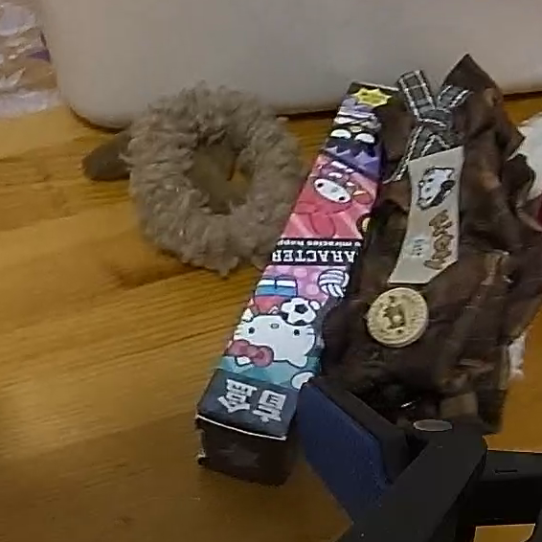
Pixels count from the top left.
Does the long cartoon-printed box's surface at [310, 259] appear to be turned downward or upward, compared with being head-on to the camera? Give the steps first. Normal (right, down, forward): x=-0.03, y=-0.70, z=-0.71
Result: upward
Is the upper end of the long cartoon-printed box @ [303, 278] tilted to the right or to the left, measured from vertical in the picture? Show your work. Ends: upper [377, 81]; lower [218, 471]
Result: to the right
